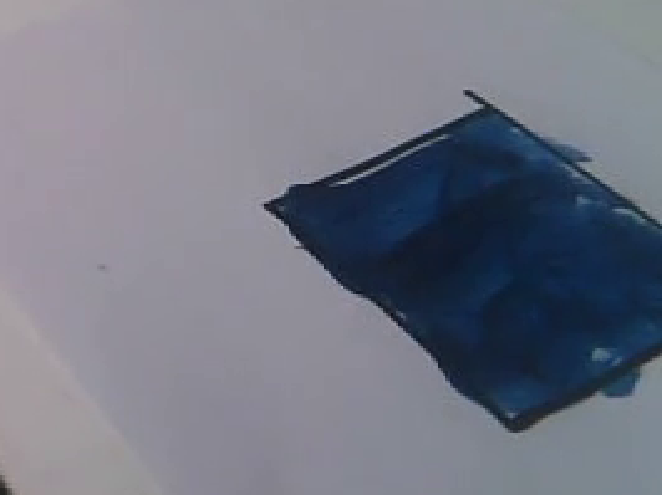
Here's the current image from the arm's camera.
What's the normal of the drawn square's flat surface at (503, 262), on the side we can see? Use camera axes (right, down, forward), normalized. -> (0.22, -0.70, -0.68)
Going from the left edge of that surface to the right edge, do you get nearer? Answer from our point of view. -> No
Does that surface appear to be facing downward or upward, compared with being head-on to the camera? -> Up
